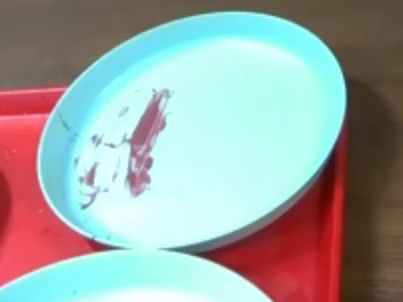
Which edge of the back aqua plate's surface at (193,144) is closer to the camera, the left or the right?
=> right
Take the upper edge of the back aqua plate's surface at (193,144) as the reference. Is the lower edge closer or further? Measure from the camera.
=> closer
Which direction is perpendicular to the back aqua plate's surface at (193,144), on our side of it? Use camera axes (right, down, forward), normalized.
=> (-0.25, -0.65, -0.72)
